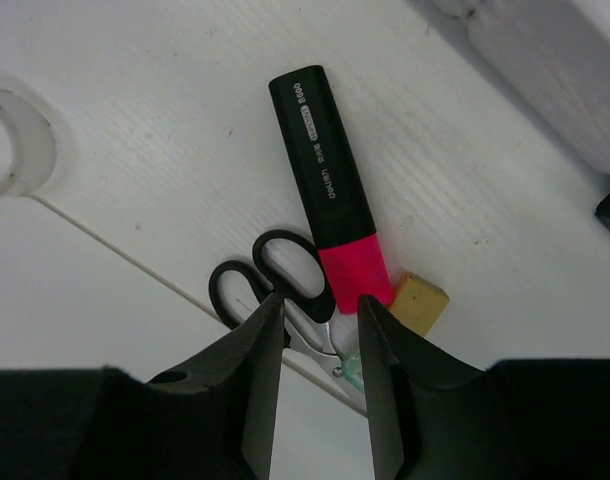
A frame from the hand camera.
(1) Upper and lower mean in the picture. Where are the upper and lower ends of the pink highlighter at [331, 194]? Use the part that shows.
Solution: [294, 71] and [366, 310]
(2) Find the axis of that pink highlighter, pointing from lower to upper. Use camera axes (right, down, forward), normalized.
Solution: (-0.30, -0.94, -0.16)
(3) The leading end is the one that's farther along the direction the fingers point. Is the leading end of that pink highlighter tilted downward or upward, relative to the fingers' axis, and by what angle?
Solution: 53° up
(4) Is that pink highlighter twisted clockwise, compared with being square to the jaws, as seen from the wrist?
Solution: no
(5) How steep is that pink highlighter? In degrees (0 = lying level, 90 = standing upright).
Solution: 2°
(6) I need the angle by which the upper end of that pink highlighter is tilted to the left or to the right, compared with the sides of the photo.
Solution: 17° left
